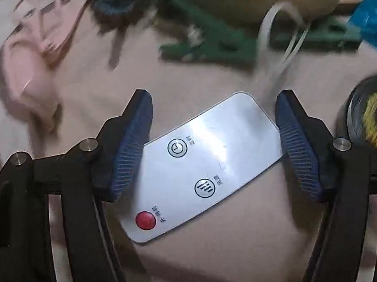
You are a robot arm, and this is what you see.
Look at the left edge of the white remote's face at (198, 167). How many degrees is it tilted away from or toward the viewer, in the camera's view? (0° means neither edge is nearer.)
8 deg away from the viewer

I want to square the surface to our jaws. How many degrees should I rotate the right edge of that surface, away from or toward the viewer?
Turn it 5 deg away from the viewer

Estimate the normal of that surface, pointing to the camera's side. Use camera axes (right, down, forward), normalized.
x=-0.17, y=-0.17, z=-0.97

